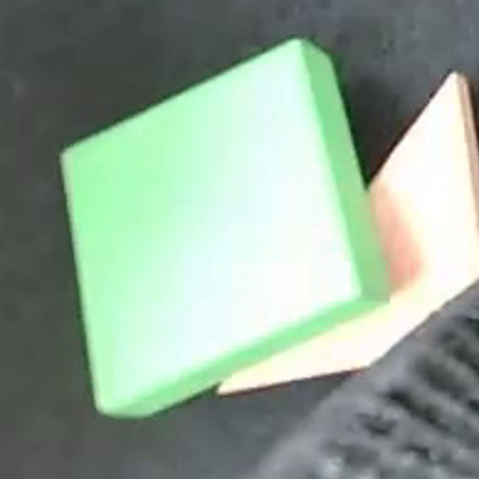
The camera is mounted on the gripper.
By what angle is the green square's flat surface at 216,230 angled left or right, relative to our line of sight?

36 degrees left

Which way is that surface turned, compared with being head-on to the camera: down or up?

Up

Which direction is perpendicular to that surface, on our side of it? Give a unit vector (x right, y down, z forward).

x=-0.57, y=-0.17, z=-0.81

